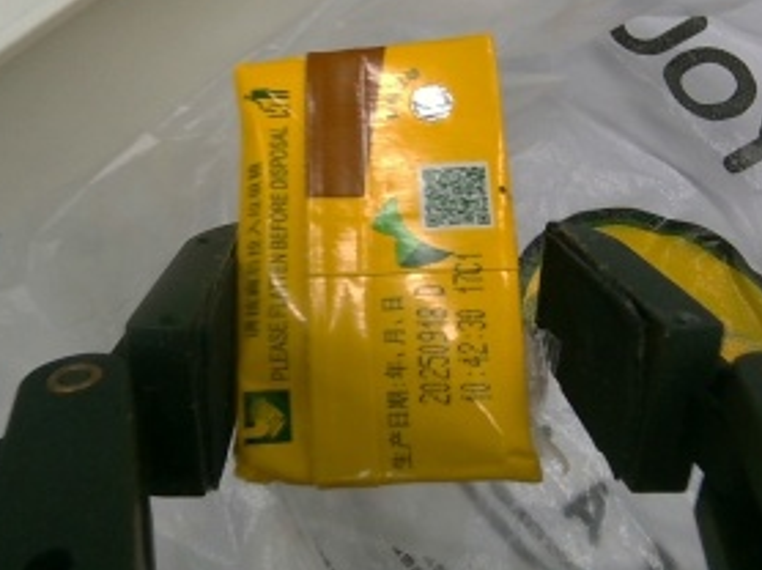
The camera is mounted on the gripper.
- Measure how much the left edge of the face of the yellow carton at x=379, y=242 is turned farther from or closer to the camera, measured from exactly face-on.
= Farther by 4 degrees
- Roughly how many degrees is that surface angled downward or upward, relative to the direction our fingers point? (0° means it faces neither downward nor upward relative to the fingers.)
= Up by 32 degrees
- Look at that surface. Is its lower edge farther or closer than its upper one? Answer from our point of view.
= Closer
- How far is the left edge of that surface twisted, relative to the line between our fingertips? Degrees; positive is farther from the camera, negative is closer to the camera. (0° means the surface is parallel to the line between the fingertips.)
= 6
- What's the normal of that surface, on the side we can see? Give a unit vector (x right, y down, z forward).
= x=-0.07, y=-0.20, z=-0.98
